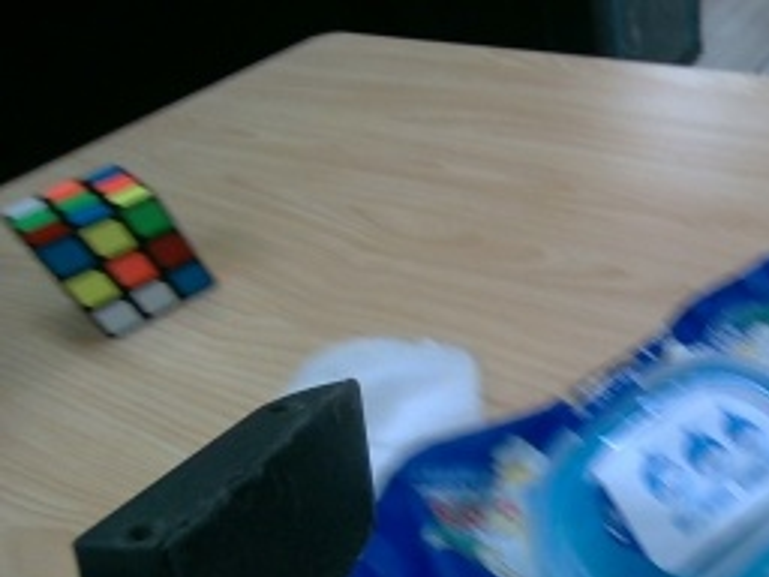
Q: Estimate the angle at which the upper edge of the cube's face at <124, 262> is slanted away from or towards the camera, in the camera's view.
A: Towards by 15°
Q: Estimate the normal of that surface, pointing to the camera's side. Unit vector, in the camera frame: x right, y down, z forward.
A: [0.40, 0.29, -0.87]
